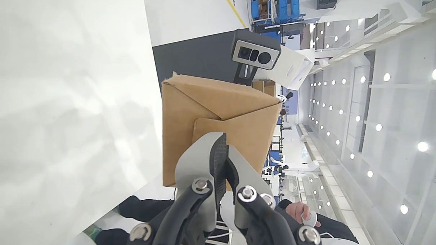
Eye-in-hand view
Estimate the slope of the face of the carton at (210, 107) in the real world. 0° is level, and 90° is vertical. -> 67°
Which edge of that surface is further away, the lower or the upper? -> the lower edge
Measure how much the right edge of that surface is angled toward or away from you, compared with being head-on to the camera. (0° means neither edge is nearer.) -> away from me by 1°
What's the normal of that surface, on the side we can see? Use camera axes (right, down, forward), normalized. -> x=0.06, y=0.25, z=-0.97
